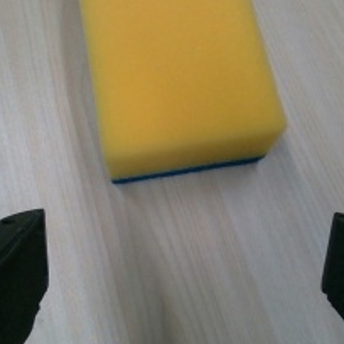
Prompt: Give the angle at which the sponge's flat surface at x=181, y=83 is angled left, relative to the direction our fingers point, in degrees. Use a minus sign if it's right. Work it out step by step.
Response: Normal (right, down, forward): x=0.07, y=-0.29, z=-0.95
Fingers: x=-0.06, y=-0.23, z=0.97
Result: 0

